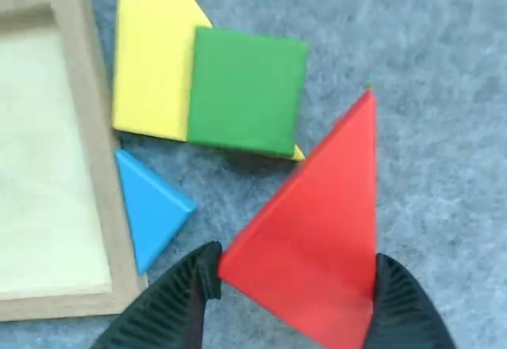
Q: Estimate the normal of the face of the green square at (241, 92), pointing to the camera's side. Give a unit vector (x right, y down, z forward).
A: x=-0.09, y=0.17, z=-0.98
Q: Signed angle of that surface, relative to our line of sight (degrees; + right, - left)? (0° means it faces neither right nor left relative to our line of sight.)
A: -7
